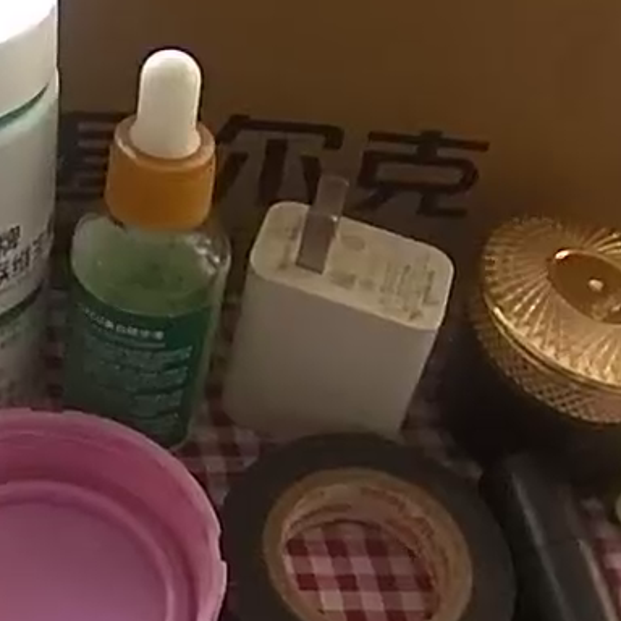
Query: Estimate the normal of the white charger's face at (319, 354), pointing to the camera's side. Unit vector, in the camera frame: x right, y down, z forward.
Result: (-0.21, 0.63, -0.75)
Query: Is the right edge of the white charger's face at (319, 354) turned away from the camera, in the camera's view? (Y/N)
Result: N
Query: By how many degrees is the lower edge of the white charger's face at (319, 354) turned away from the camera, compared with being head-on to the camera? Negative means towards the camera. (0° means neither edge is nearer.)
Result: 42
